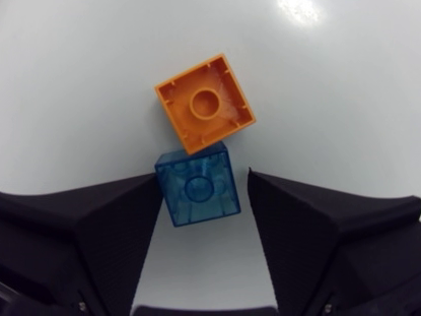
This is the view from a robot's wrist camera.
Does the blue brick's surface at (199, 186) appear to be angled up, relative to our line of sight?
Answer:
No.
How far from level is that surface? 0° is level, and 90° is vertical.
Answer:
3°.
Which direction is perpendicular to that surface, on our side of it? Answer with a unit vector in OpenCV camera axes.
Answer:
x=0.00, y=0.27, z=-0.96
